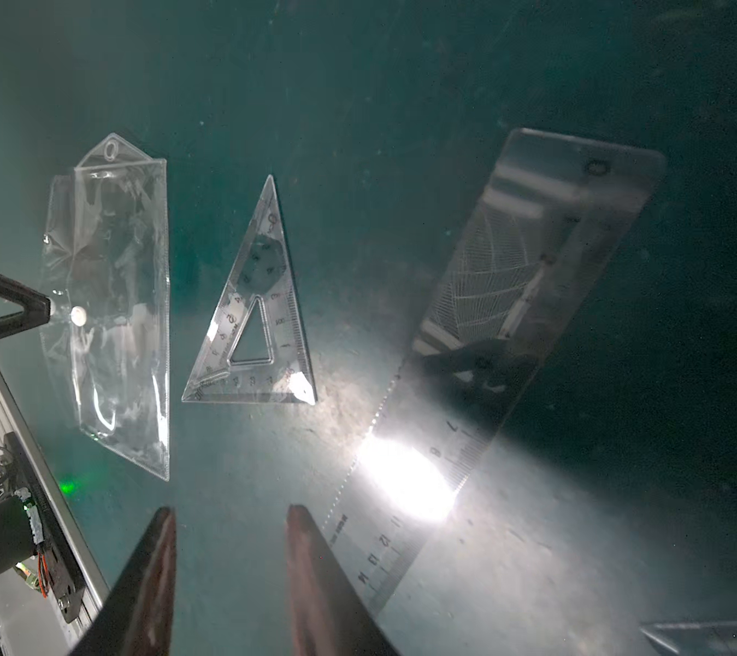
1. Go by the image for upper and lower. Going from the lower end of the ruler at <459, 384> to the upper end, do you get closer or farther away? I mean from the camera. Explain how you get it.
Ends: upper <594, 139>; lower <345, 590>
Axis, lower to upper (right, down, forward): [0.37, -0.88, -0.28]
Result: Closer.
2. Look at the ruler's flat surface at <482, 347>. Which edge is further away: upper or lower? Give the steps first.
Normal (right, down, forward): [-0.38, 0.14, -0.92]
Result: Lower.
